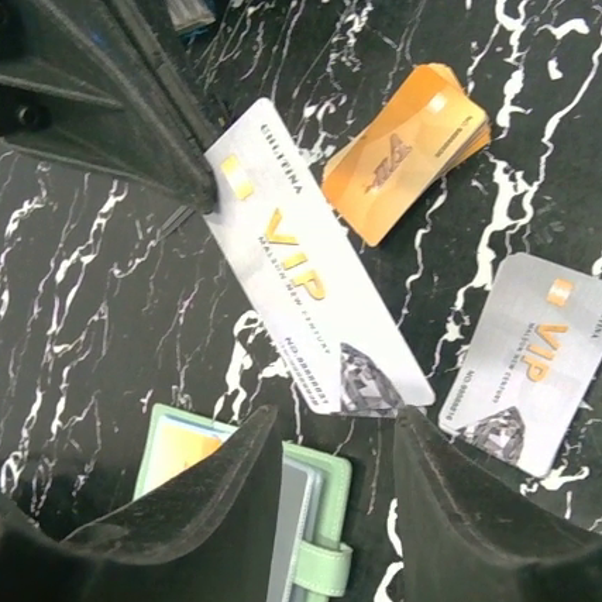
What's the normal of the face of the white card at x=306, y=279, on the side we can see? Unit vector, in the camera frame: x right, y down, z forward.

(-0.68, 0.46, -0.57)

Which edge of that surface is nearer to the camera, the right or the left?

the right edge

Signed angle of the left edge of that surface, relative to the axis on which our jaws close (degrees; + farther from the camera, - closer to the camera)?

41

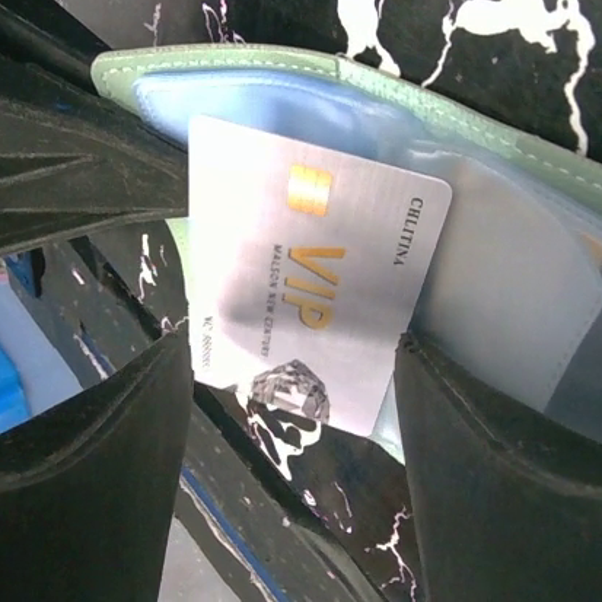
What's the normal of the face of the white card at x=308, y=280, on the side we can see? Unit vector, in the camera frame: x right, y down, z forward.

(-0.32, 0.58, -0.75)

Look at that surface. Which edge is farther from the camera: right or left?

the left edge

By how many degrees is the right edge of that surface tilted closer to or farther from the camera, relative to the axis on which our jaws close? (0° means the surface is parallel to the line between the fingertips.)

closer to the camera by 19 deg

